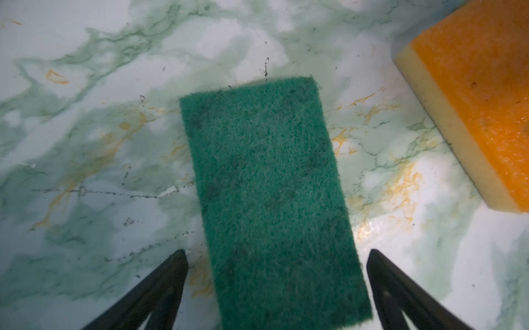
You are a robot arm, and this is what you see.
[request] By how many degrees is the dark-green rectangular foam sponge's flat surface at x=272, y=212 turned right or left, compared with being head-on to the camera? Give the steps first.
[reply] Normal (right, down, forward): (0.06, -0.07, -1.00)
Result: 6° right
